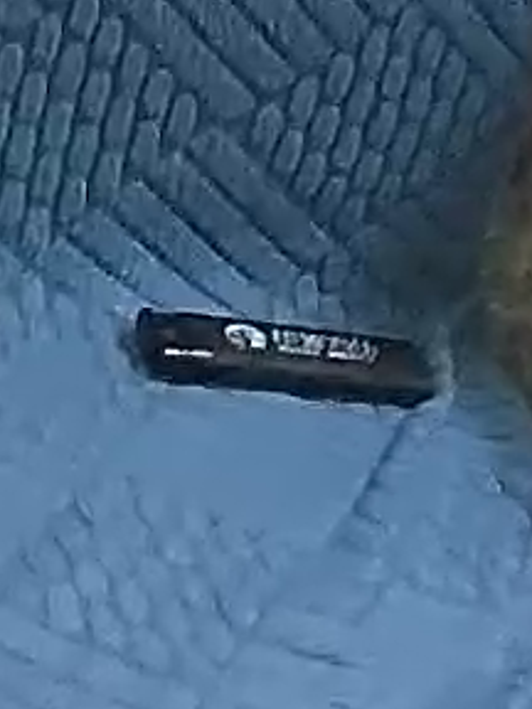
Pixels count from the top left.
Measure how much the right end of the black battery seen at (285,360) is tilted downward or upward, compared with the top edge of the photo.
down by 7°
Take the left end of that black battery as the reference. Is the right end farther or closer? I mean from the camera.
farther
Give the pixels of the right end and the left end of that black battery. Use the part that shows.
(444,380) and (125,341)
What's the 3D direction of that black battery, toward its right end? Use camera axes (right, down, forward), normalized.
(0.92, 0.11, 0.39)
